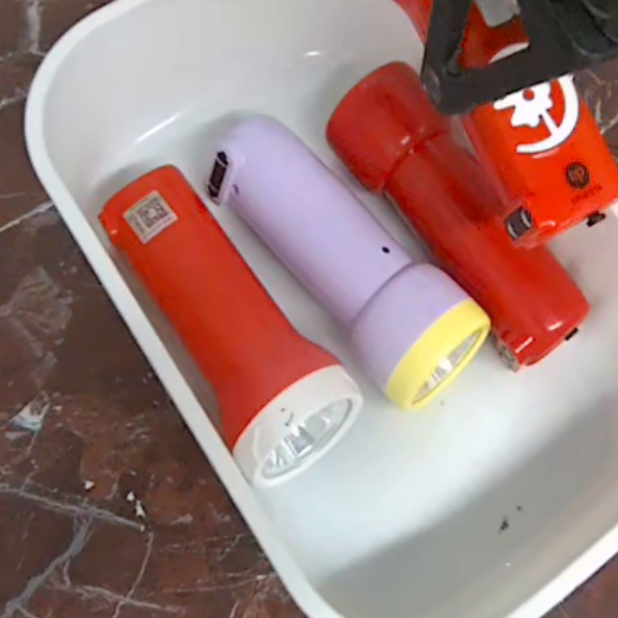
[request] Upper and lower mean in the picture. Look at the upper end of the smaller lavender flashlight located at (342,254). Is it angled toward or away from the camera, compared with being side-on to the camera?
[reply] away from the camera
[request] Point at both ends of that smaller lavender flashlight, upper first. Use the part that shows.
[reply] (228,129) and (454,378)
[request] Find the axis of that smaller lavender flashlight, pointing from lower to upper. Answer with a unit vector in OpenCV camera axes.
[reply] [-0.63, -0.68, 0.36]
